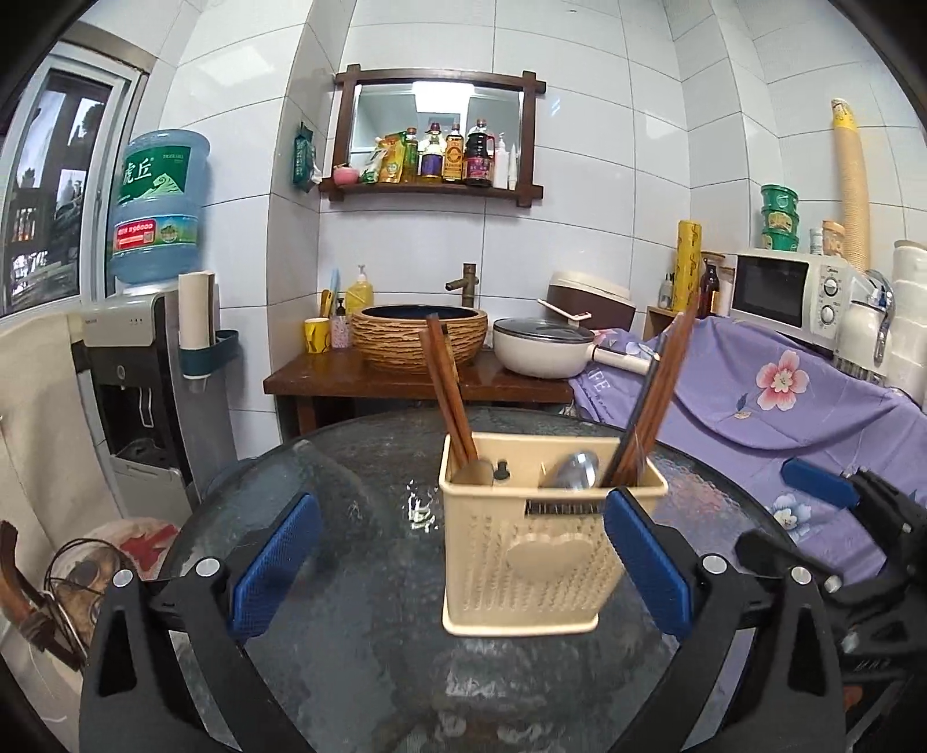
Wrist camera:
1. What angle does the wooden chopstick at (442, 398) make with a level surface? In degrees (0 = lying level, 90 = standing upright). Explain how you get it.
Ends: upper (421, 329); lower (464, 467)
Axis, lower to upper (right, down, forward): (-0.29, -0.95, -0.09)
Up: (0.06, -0.96, -0.29)
Result: 67°
